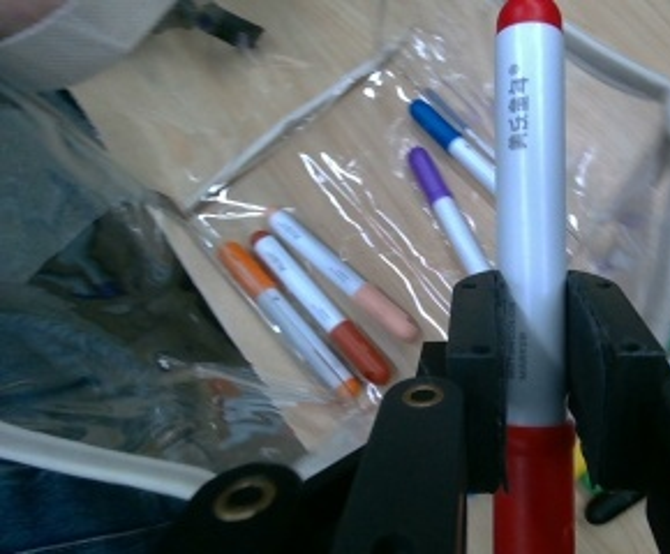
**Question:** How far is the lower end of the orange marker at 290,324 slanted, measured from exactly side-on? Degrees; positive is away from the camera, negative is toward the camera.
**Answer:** -20

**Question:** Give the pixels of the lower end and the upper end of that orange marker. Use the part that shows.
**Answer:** 353,398 and 223,244

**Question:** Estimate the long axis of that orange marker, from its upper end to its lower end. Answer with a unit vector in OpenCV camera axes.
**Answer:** (0.61, 0.71, -0.35)

